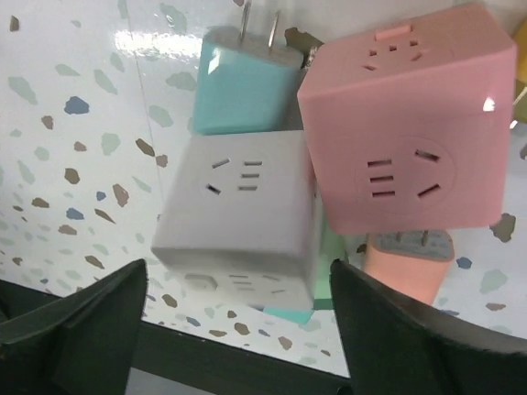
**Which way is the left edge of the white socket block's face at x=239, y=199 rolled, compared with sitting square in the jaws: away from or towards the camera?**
away

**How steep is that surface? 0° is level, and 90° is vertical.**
74 degrees

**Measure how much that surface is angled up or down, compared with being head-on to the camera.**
up by 41 degrees

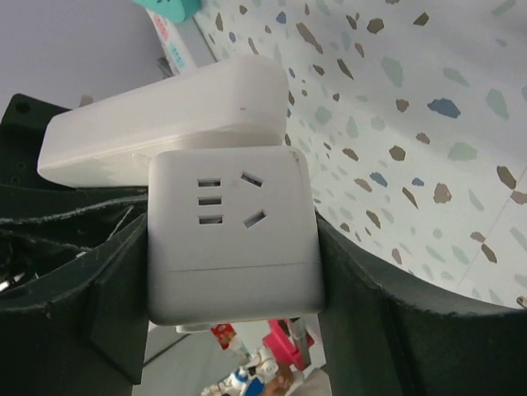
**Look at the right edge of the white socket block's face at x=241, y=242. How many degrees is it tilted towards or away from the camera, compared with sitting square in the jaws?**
away by 1 degree

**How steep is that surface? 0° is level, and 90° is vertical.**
90 degrees

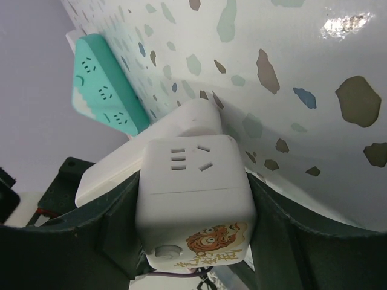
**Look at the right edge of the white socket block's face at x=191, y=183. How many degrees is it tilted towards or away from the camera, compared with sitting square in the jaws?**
towards by 2 degrees

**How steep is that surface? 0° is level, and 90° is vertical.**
86 degrees

